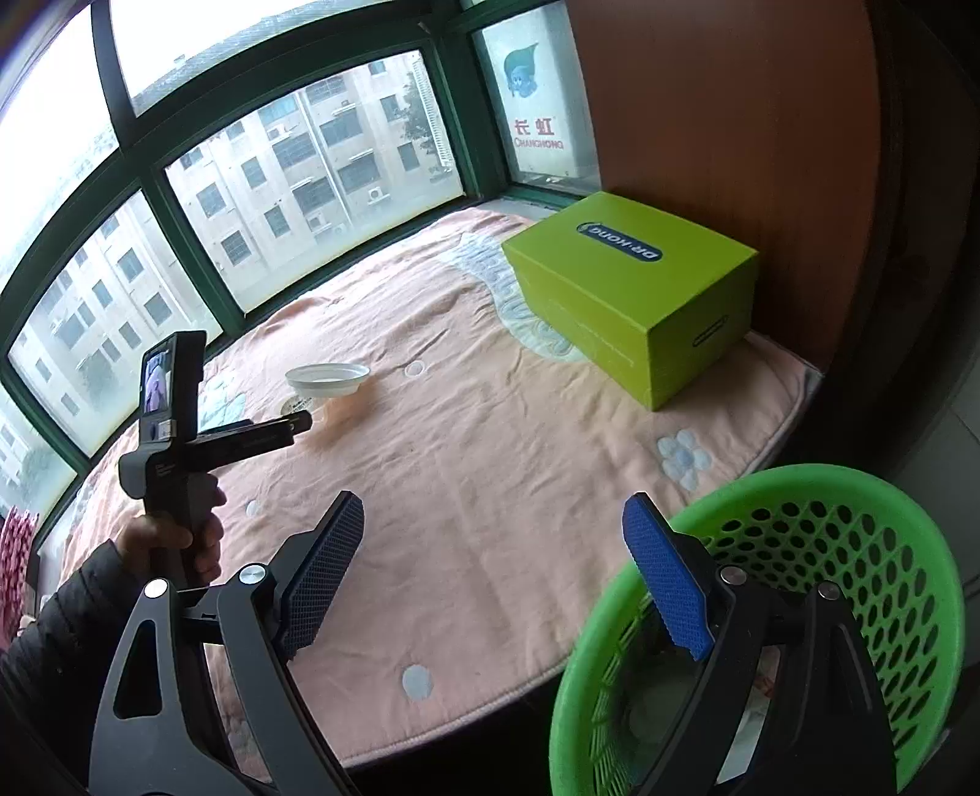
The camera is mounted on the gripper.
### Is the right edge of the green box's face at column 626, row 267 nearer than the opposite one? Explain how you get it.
Normal (right, down, forward): (-0.36, -0.60, -0.71)
Result: yes

